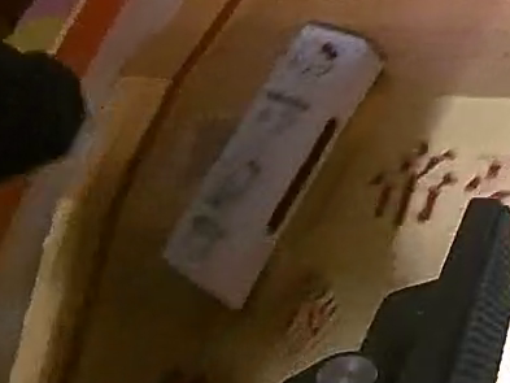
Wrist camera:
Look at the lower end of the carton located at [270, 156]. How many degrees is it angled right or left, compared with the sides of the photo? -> 31° left
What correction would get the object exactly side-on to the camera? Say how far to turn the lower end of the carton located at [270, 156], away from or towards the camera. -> turn it 9° away from the camera
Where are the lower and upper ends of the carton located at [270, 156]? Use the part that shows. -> [196, 287] and [350, 27]
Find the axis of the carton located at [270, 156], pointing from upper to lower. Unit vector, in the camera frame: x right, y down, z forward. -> [-0.52, 0.85, -0.11]
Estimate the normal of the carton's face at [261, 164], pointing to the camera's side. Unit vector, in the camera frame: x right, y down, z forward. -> [-0.54, -0.41, -0.73]
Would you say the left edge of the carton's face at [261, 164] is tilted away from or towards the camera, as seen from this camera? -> away
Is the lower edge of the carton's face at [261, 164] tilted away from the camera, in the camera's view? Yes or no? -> no
